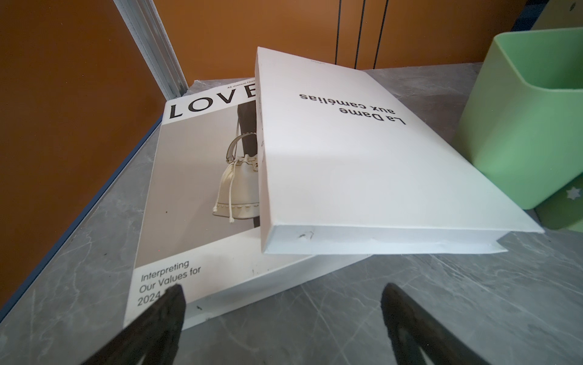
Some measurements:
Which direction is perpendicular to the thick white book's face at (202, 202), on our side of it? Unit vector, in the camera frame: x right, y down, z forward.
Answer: x=-0.08, y=-0.65, z=-0.75
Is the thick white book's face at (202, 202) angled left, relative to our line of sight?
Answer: yes
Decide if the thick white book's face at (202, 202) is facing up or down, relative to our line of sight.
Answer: up
